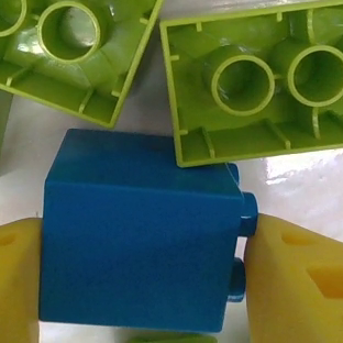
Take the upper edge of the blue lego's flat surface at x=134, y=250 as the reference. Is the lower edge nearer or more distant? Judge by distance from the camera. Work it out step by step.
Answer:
Normal (right, down, forward): [0.08, 0.39, -0.92]
Result: More distant
